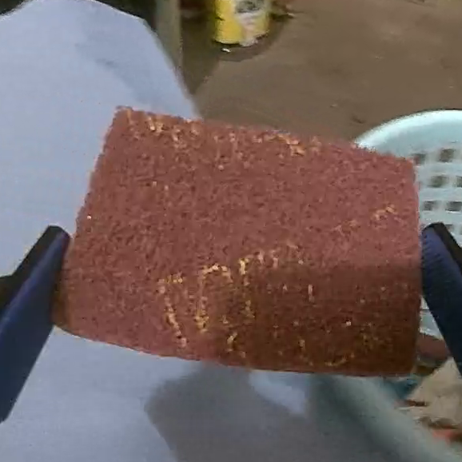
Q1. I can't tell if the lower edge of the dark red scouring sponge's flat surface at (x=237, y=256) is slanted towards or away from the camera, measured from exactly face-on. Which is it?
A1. Towards the camera

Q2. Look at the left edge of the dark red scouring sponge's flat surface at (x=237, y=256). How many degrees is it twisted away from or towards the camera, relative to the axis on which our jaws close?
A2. Towards the camera by 2 deg

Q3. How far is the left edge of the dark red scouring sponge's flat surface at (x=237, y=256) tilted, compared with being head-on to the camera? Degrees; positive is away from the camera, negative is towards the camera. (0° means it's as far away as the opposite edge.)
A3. -3

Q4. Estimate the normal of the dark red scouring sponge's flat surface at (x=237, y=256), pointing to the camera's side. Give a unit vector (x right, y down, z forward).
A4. x=0.03, y=-0.36, z=-0.93

